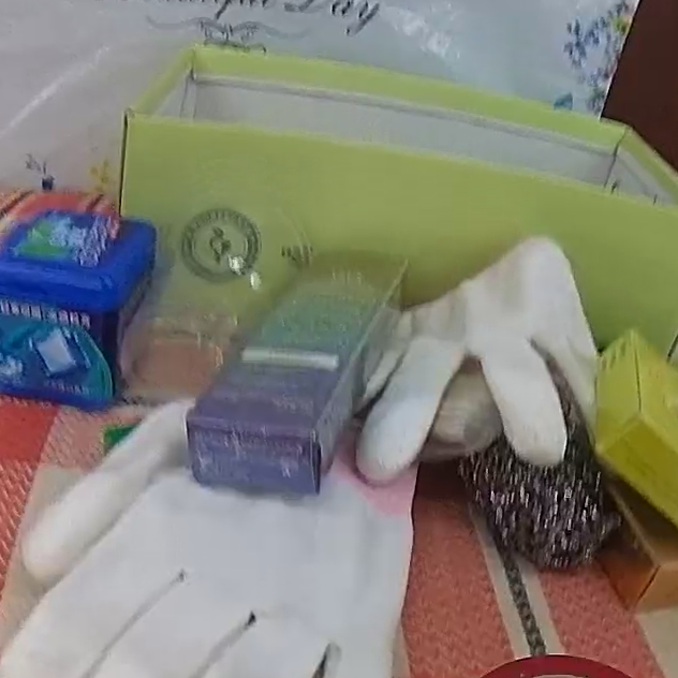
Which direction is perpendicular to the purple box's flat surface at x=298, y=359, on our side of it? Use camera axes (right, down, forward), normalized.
(0.03, -0.91, -0.42)
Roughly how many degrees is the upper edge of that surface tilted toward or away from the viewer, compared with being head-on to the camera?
Away from the viewer by 64 degrees
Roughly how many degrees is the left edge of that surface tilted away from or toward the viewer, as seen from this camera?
0 degrees
